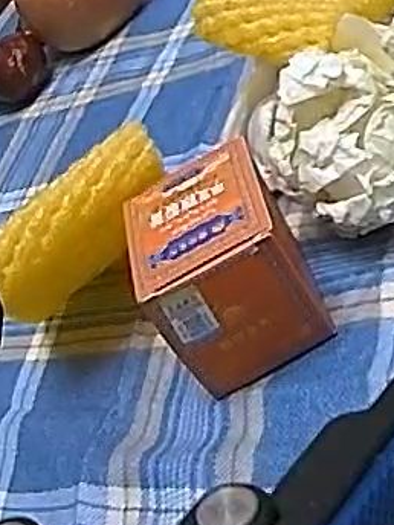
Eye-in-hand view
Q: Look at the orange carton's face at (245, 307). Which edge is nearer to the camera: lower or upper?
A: The upper edge
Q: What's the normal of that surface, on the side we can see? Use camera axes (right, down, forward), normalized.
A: [0.12, 0.59, -0.80]
